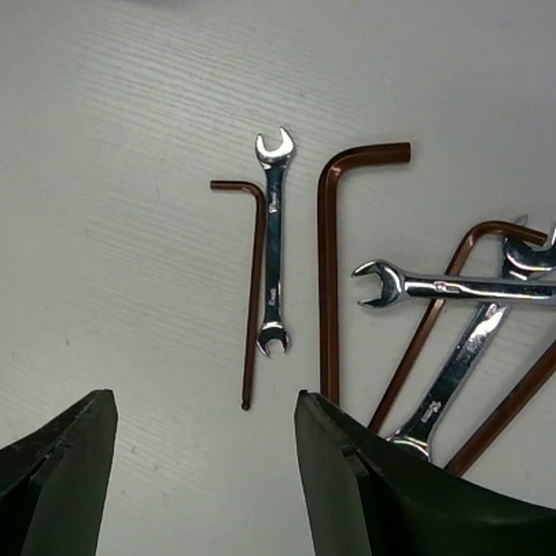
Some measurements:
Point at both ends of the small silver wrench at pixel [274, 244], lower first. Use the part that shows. [272, 355] and [275, 128]
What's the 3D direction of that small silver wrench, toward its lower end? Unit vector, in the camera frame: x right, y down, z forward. (-0.01, 1.00, -0.02)
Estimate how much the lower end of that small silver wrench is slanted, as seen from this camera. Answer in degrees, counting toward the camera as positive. 5
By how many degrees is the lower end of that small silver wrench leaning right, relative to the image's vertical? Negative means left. -1
